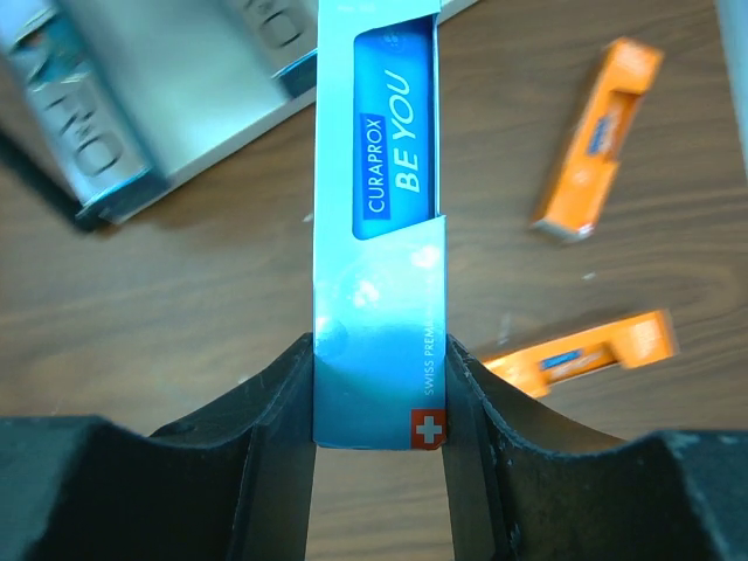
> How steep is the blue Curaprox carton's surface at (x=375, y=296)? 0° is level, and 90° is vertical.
3°.
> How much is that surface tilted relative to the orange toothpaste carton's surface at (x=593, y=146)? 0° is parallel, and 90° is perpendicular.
5°.
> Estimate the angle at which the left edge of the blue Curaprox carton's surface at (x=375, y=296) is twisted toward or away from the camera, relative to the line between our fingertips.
1° toward.
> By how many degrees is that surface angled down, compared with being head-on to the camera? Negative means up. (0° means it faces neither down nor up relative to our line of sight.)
-5
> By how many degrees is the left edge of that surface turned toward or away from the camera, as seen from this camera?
0°.
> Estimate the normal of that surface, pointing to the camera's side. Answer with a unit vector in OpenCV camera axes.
[0.00, -0.13, -0.99]
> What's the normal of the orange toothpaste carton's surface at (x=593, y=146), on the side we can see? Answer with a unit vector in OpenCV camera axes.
[0.00, -0.04, -1.00]
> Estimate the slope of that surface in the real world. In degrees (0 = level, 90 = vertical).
2°.
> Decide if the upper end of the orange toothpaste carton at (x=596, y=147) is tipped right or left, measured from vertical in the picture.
Right.
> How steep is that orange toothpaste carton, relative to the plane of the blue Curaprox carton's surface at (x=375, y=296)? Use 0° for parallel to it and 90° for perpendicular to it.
4°.
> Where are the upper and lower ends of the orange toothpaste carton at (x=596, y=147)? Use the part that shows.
(x=638, y=40) and (x=560, y=239)
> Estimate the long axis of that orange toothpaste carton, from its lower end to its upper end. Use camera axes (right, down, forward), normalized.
[0.39, -0.92, 0.05]
